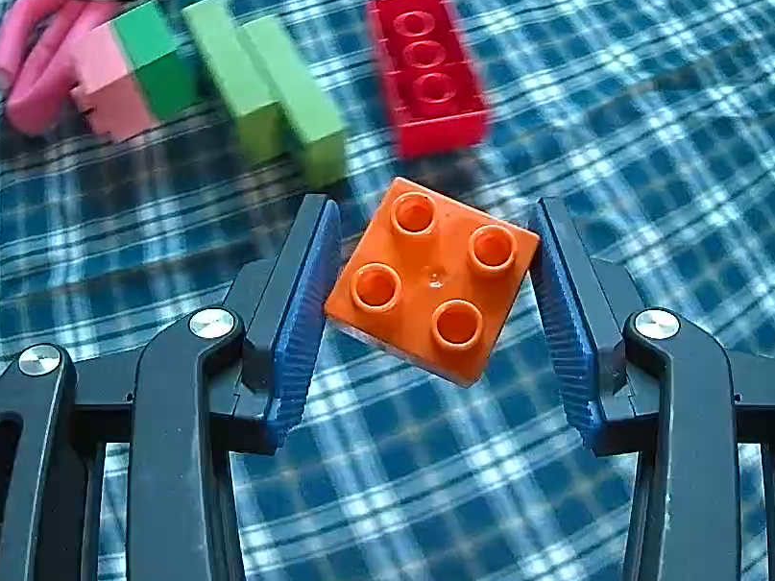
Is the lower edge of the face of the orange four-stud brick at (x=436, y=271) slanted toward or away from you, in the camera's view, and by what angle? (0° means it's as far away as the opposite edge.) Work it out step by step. Normal (right, down, forward): [-0.08, -0.24, -0.97]
Result: 16 degrees toward
